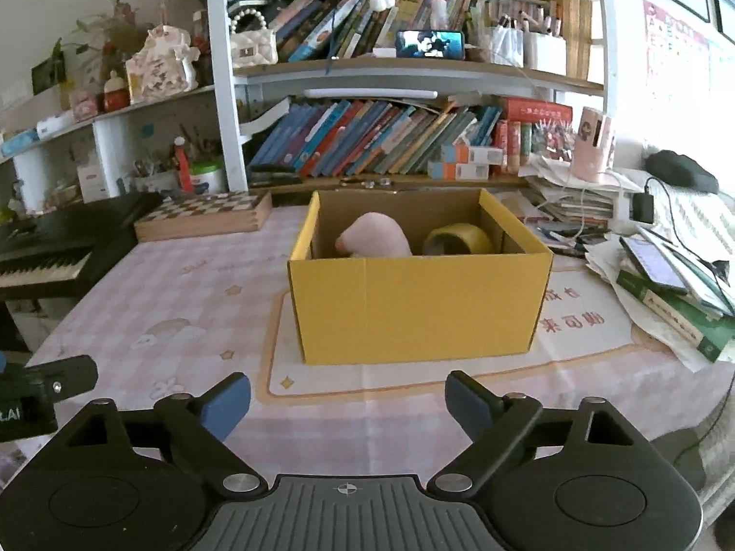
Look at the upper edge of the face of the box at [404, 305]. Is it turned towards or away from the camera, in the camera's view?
towards

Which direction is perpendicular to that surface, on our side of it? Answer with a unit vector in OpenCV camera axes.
[0.03, 0.49, -0.87]

